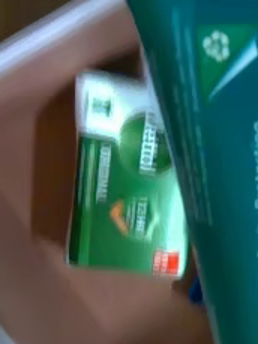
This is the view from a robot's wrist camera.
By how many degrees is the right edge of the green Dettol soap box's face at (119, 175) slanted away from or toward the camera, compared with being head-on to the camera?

8 degrees toward

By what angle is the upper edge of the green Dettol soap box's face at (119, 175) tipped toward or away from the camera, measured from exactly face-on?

4 degrees toward

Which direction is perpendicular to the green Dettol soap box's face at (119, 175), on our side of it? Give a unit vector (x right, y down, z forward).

x=-0.12, y=0.05, z=-0.99

